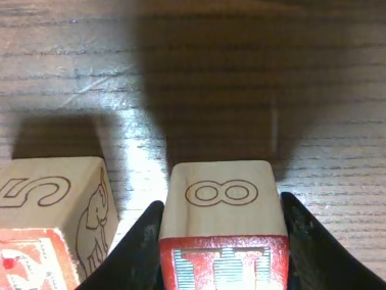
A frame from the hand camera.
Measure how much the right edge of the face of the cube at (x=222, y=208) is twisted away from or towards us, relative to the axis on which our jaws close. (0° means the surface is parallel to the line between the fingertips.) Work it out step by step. Normal (right, down, forward): x=-0.06, y=-0.85, z=-0.52
Line between the fingertips: x=1.00, y=0.01, z=-0.07
Result: towards us by 2 deg
